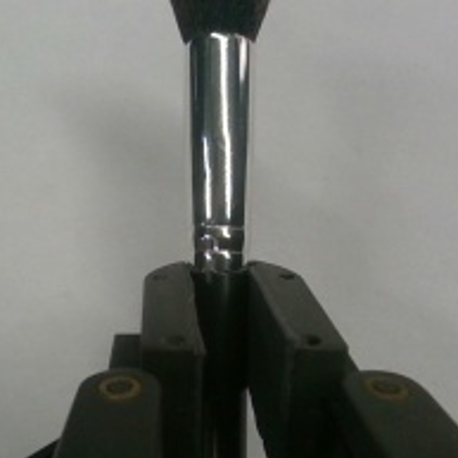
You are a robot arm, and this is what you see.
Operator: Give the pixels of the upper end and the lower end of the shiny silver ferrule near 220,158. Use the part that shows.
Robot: 221,33 and 219,271
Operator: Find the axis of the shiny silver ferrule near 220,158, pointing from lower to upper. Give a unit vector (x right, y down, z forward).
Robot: [0.01, -1.00, 0.04]
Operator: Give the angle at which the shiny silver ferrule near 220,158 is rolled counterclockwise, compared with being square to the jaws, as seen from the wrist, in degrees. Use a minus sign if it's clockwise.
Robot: 0
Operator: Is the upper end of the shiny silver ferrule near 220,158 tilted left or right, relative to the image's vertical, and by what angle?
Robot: 1 deg right
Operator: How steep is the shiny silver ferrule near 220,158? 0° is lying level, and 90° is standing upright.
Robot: 20 deg
